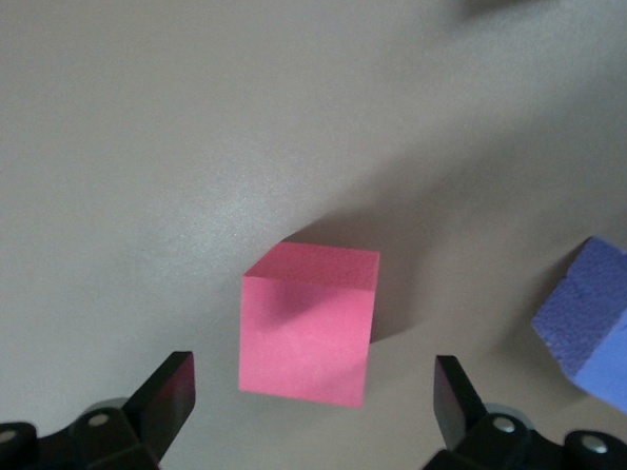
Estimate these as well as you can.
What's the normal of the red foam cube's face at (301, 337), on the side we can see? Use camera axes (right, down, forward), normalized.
(-0.19, 0.24, -0.95)
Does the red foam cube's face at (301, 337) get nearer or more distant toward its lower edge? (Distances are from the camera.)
more distant
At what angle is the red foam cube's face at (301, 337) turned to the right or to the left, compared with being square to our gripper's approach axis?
left by 7 degrees
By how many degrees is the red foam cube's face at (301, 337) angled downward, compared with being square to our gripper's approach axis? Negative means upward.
7
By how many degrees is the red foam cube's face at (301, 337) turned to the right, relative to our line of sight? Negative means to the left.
-14
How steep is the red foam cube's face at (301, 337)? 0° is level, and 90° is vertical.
1 degree
